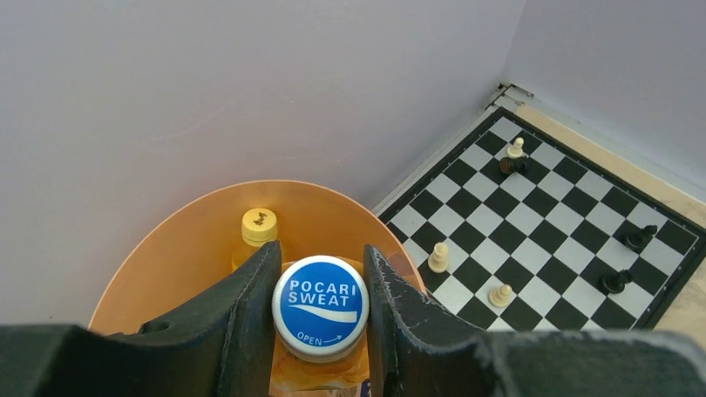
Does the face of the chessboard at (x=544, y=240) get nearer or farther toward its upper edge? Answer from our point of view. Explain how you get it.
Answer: Normal (right, down, forward): [-0.10, -0.48, -0.87]
Result: Farther
